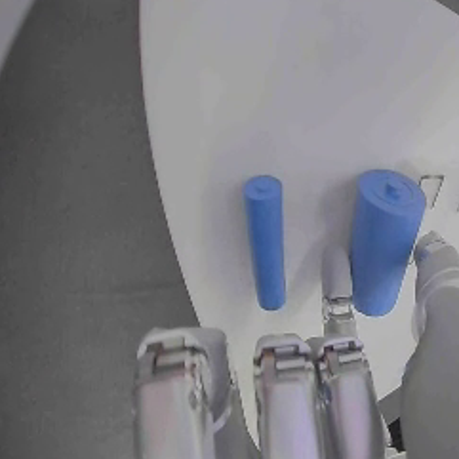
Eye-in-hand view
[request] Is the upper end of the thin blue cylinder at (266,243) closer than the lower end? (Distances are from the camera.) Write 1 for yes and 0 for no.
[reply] 1
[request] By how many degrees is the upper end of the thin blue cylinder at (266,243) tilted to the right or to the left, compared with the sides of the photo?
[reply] left by 5 degrees
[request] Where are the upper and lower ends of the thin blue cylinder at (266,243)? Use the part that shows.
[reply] (261,175) and (274,310)
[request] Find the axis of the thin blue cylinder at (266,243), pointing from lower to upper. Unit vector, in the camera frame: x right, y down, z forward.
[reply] x=-0.18, y=-0.81, z=-0.55
